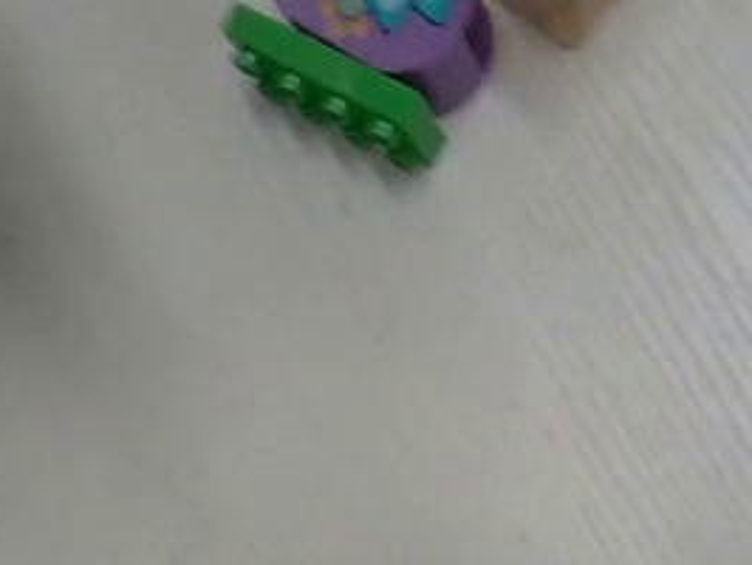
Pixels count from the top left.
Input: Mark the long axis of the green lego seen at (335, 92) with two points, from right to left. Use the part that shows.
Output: (443, 146) and (222, 36)
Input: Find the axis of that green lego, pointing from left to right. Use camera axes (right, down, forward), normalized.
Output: (0.84, 0.42, -0.34)
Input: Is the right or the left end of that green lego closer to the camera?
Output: The right end.
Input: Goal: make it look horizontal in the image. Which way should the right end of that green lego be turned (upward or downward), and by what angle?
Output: Turn it upward by 26 degrees.
